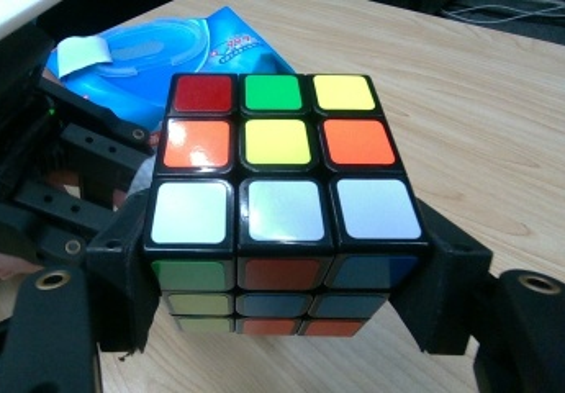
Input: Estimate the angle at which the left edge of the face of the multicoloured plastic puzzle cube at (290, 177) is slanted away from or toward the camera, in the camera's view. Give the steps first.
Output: Normal (right, down, forward): (0.12, -0.52, -0.85)
Result: Toward the camera by 9 degrees
